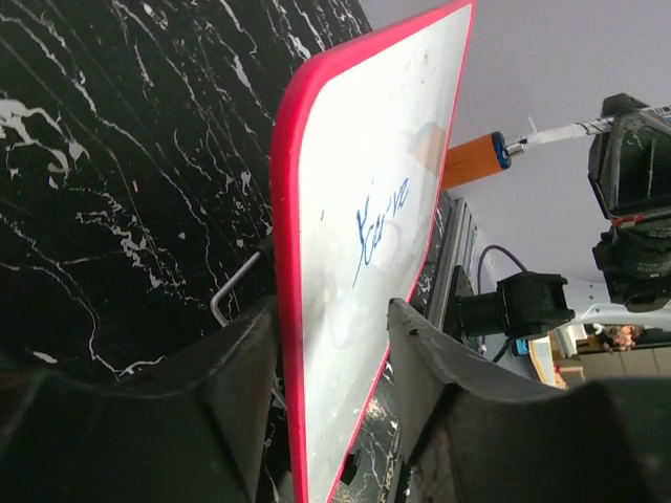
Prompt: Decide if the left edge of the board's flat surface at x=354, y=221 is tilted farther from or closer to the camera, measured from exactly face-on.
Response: Closer to the camera

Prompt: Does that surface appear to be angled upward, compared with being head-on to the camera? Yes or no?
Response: No

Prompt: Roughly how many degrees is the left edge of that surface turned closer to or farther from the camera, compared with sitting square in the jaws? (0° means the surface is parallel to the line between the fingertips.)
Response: Closer to the camera by 68°

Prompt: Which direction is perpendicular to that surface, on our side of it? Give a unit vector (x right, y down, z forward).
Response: [0.92, 0.24, -0.29]

